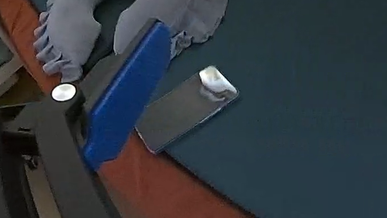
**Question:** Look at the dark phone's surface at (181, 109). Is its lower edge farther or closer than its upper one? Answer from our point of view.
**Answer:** closer

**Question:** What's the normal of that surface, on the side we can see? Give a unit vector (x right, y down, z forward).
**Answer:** x=-0.30, y=-0.47, z=-0.83

